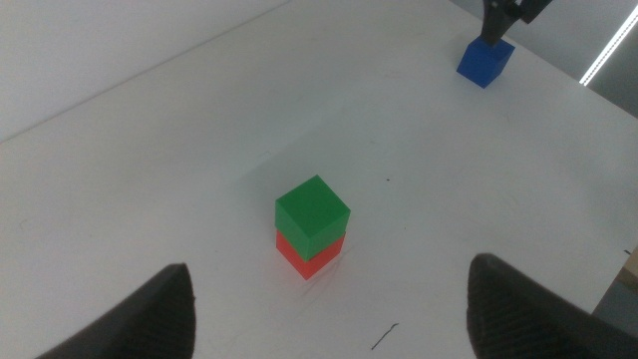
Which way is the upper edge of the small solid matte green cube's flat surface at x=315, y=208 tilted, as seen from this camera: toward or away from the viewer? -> away
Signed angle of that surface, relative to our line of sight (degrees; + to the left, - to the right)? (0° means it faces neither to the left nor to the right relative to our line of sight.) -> -4
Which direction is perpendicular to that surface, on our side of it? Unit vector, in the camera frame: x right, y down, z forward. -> (0.07, -0.46, -0.89)
